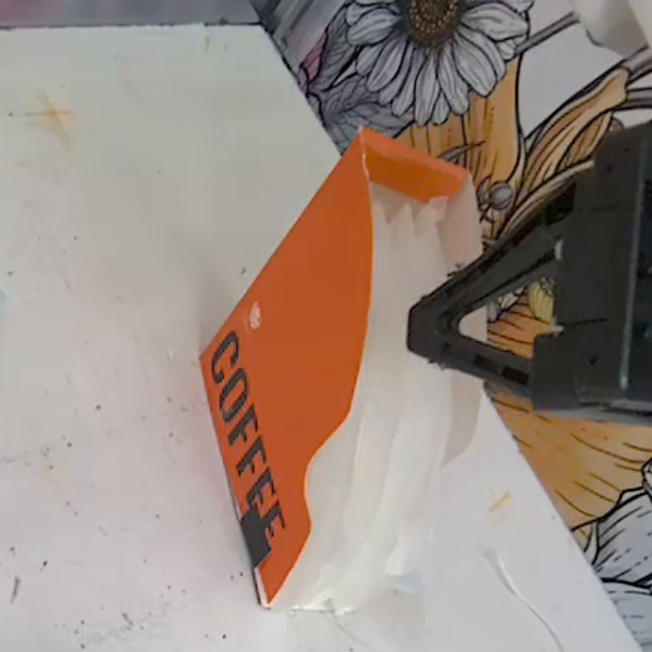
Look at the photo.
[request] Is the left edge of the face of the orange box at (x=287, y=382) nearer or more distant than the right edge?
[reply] More distant.
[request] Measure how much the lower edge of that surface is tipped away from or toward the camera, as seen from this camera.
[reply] Toward by 9°.
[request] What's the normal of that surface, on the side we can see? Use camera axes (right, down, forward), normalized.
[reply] x=-0.82, y=-0.11, z=-0.57
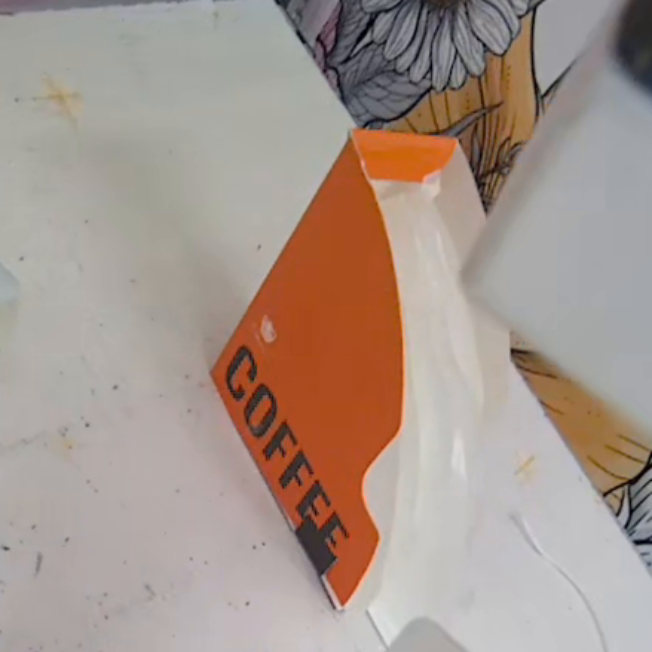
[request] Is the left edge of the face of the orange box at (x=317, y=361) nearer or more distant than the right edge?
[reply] More distant.
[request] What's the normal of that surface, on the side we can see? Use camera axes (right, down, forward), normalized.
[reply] x=-0.75, y=0.12, z=-0.65
